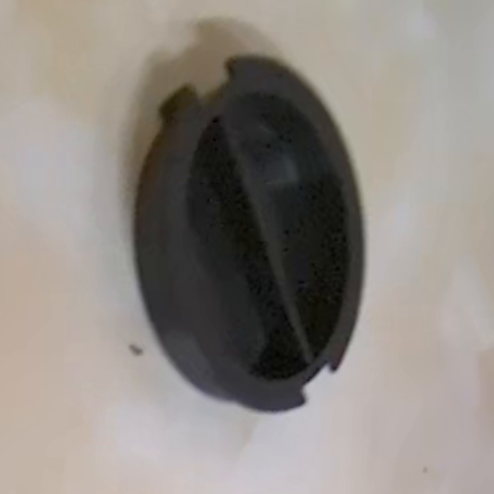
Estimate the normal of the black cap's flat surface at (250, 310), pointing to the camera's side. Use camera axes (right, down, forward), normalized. x=0.67, y=-0.17, z=-0.72
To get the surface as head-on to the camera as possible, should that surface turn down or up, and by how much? Turn it down by 11°.
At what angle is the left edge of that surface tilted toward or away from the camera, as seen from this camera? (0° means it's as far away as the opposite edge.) Toward the camera by 43°.
